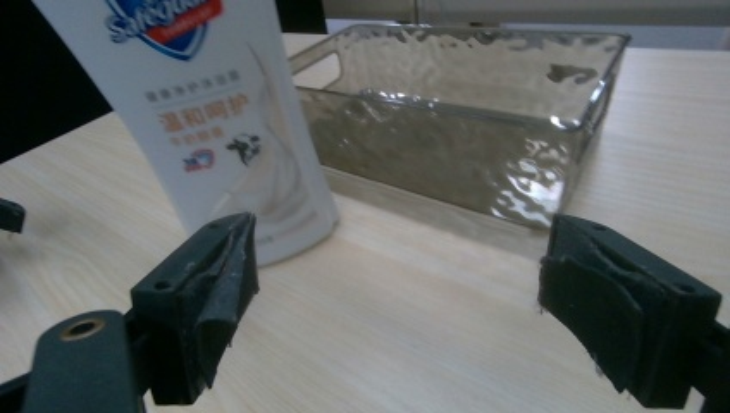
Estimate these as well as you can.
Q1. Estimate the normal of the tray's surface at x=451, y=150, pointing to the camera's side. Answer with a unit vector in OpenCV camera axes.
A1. [-0.55, 0.63, -0.55]

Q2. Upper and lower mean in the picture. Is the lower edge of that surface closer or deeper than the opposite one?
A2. Deeper

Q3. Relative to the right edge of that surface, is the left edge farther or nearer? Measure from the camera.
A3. Farther

